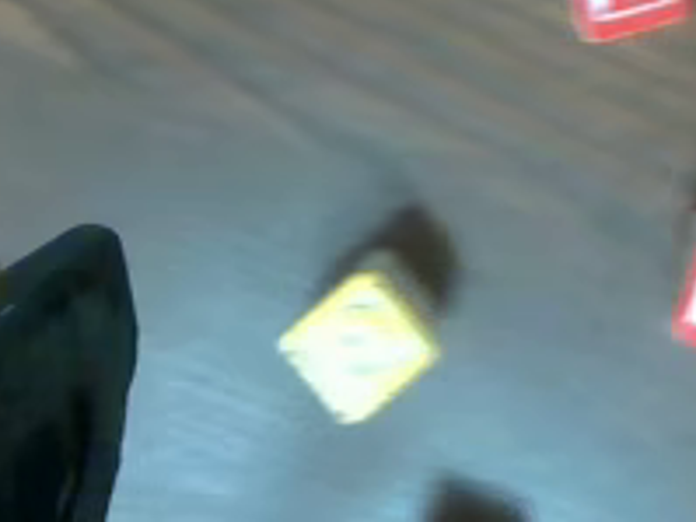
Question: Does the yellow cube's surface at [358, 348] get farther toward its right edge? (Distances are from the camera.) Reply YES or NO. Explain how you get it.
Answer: Normal (right, down, forward): [-0.18, 0.22, -0.96]
Result: NO

